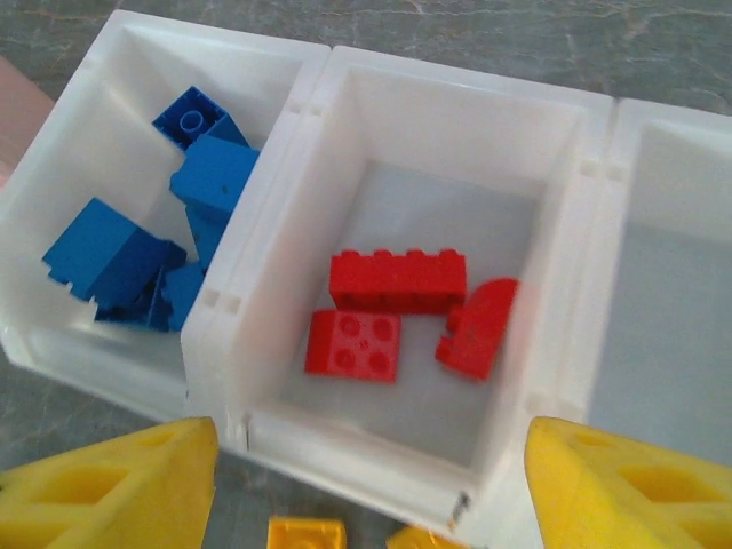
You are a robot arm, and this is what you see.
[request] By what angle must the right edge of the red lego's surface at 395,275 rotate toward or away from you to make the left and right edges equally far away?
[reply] Turn it away from me by 5 deg.
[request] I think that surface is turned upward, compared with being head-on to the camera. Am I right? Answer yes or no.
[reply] Yes.
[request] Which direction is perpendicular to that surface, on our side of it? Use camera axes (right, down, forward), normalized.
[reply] x=-0.15, y=-0.34, z=-0.93
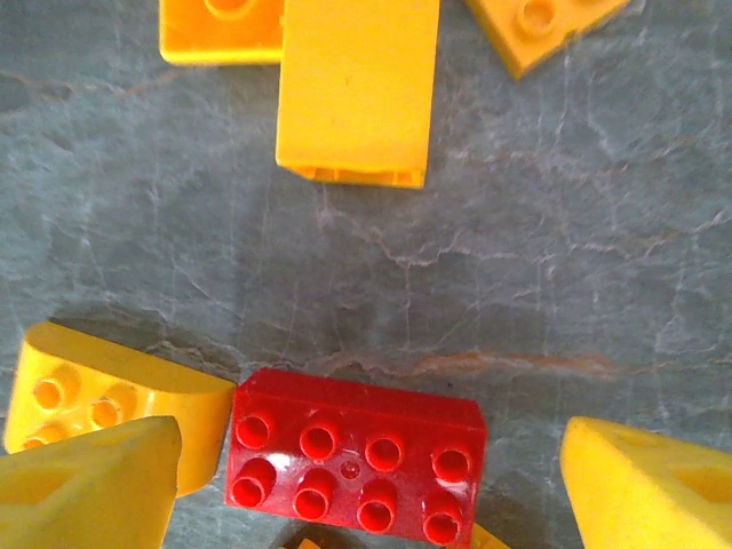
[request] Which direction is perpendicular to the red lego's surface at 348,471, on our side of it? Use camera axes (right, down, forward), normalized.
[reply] x=-0.10, y=0.04, z=-0.99
